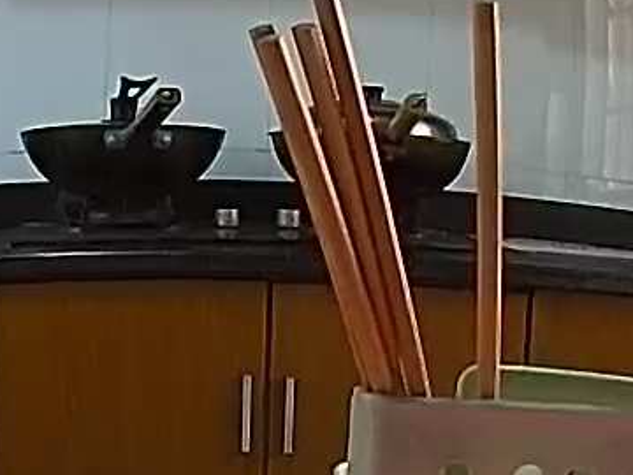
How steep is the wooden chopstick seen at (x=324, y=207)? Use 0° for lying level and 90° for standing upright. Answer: 61°
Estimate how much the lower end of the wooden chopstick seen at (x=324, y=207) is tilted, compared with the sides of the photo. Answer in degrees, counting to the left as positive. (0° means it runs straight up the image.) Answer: -18
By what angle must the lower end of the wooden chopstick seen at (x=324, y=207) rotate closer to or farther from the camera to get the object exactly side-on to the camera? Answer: turn it closer to the camera by 22°
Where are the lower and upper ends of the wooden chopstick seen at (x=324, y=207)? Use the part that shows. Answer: (x=380, y=394) and (x=263, y=23)
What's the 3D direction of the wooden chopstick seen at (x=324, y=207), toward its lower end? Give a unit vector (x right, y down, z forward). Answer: [0.27, 0.88, 0.38]
